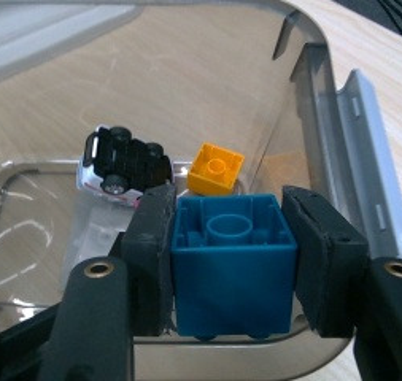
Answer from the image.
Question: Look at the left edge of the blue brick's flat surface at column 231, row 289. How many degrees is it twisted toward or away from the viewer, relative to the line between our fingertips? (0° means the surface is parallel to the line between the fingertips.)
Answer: 0 degrees.

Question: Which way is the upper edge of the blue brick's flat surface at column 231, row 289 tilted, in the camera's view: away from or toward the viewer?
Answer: Toward.

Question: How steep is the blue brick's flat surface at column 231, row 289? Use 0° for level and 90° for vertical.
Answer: 43 degrees.

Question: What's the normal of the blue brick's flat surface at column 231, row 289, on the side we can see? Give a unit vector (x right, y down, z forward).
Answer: [0.01, 0.27, -0.96]

